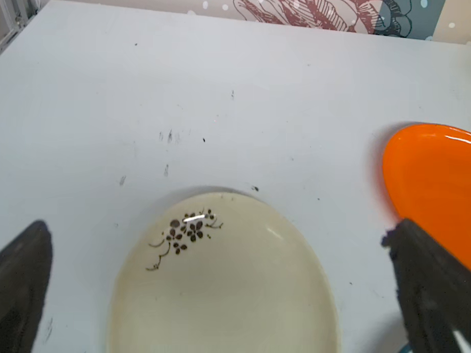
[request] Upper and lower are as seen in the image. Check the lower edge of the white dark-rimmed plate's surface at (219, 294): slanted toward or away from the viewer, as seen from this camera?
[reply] toward
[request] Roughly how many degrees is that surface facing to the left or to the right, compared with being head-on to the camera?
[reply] 6 degrees right
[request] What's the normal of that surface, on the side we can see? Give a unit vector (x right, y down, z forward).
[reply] x=0.13, y=-0.50, z=-0.85
